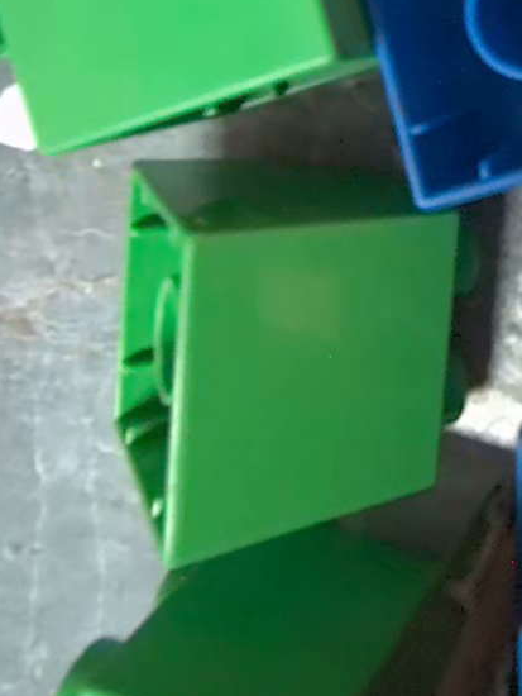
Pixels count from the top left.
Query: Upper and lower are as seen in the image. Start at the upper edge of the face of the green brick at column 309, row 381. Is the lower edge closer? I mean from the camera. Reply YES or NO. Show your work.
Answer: Normal (right, down, forward): x=0.29, y=0.37, z=-0.88
Result: NO
